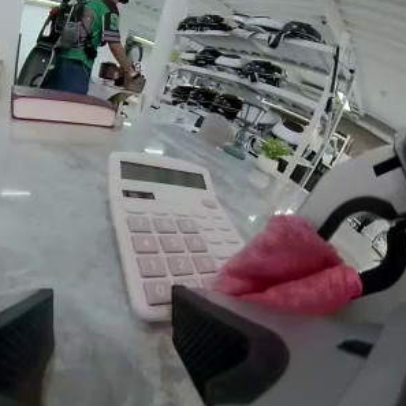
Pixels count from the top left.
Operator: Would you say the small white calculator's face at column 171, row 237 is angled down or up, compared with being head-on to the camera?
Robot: up
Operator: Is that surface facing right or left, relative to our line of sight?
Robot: right
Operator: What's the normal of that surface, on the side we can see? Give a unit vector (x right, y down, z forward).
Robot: [0.50, -0.71, -0.51]
